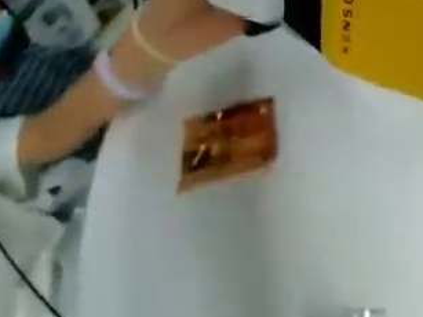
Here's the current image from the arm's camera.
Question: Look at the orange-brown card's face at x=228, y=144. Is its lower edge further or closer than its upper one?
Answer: closer

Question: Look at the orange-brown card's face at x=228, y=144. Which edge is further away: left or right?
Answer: the left edge

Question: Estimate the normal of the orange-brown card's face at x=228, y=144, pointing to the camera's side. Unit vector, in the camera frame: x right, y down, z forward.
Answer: (-0.41, -0.55, -0.72)

